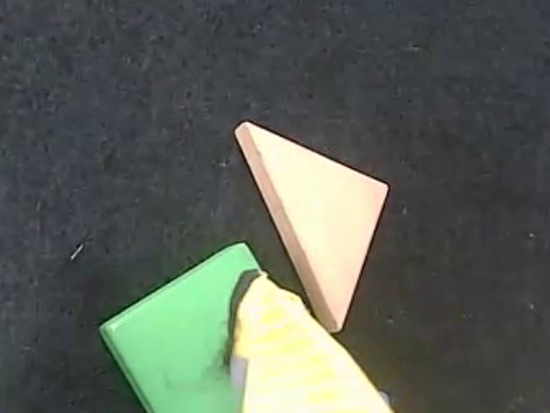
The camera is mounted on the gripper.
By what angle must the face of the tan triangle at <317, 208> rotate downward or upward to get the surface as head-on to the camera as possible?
Turn it 12° down
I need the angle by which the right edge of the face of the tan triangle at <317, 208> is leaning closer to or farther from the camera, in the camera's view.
26° farther
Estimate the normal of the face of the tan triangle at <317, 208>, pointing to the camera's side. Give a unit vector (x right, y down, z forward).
[0.38, -0.19, -0.91]
